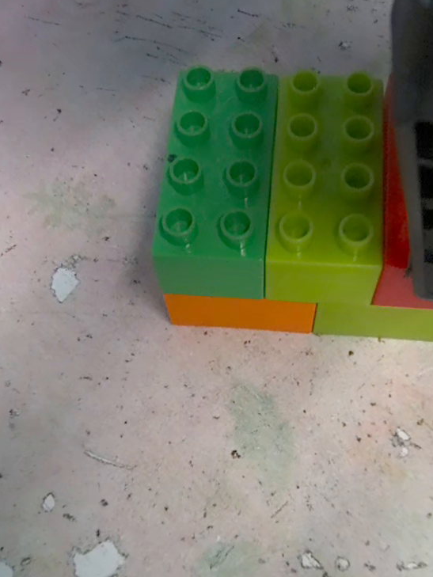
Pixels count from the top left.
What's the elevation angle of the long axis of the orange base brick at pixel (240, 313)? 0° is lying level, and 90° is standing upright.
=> 1°
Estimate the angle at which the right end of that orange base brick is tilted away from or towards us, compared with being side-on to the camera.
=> 5° towards
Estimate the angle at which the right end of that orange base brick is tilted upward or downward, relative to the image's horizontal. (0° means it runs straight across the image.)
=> 4° down
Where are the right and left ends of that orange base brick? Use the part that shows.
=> (315, 319) and (164, 308)
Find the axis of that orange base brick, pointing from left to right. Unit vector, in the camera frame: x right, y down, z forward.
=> [0.99, 0.06, -0.13]
